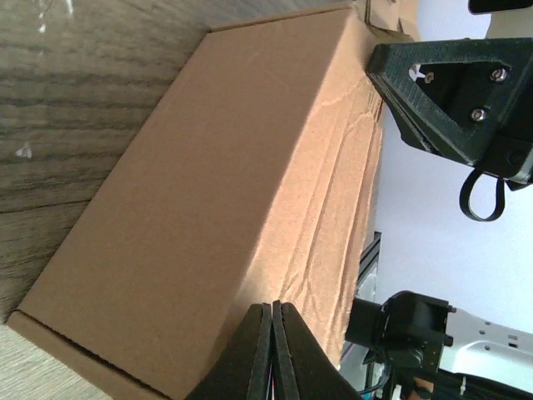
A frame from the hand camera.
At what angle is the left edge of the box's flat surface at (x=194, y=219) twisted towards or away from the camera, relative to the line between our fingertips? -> 20 degrees away.
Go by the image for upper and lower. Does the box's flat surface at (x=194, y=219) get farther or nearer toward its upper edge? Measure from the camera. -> Farther.
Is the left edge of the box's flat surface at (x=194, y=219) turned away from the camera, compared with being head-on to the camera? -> Yes.
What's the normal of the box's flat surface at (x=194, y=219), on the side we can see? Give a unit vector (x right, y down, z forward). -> [-0.36, -0.53, -0.77]
